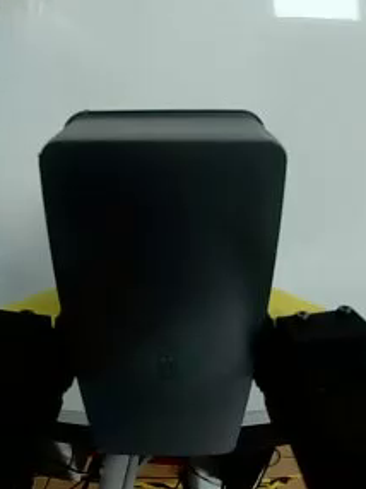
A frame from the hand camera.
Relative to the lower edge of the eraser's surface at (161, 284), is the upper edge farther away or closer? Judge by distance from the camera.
Closer.

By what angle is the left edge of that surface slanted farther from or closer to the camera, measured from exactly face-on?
1° closer.

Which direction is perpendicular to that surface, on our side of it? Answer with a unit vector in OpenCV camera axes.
(0.07, 0.47, -0.88)

